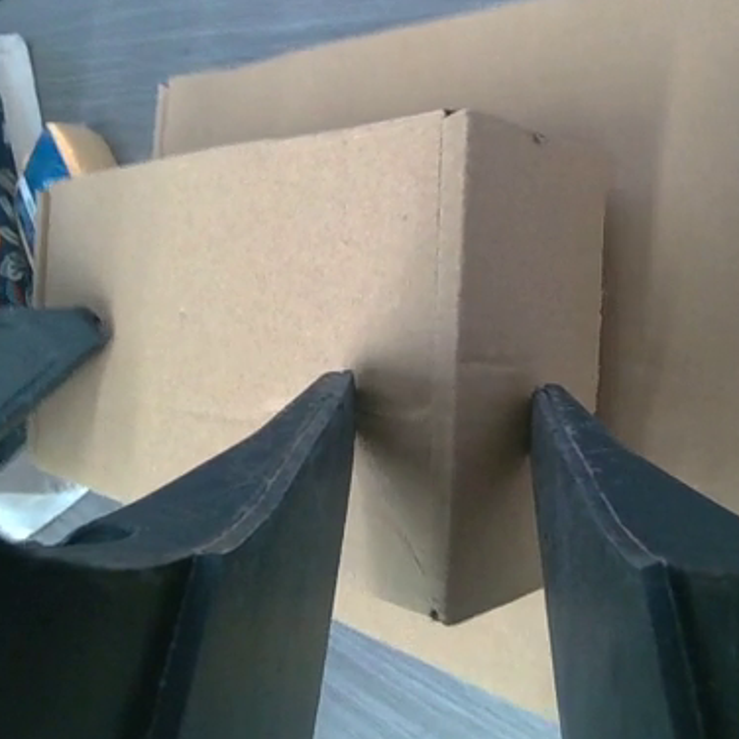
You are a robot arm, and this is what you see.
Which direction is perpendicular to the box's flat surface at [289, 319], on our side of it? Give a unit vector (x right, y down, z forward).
x=-0.72, y=0.03, z=-0.69

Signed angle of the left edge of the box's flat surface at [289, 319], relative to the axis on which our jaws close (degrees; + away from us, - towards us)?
40

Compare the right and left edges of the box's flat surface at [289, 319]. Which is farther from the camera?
Left.

